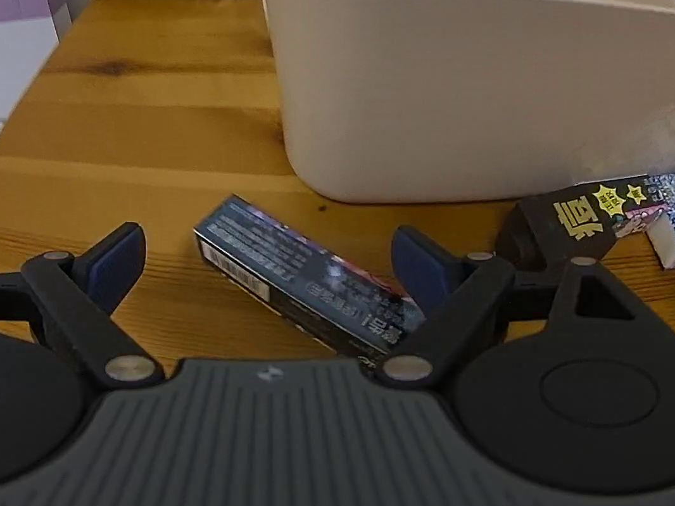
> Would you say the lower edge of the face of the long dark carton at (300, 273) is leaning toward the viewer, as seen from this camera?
Yep.
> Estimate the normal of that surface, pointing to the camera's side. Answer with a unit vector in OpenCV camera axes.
x=0.03, y=-0.49, z=-0.87
